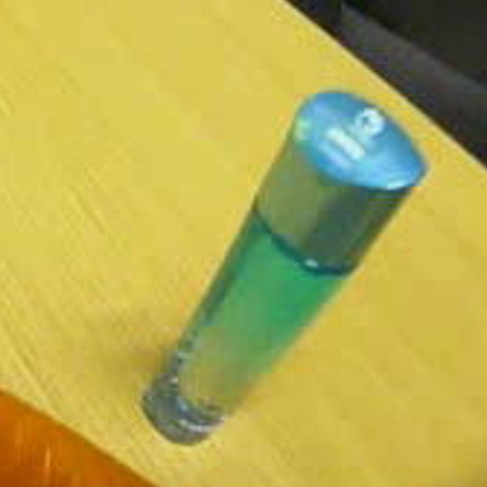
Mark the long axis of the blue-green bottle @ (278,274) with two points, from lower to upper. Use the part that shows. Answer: (162,436) and (377,103)
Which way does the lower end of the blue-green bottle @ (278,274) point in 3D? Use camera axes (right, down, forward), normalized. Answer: [-0.31, 0.64, 0.71]
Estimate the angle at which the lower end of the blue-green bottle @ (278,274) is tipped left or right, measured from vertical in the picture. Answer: left by 33 degrees
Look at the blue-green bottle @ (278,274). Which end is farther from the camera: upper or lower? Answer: the lower end
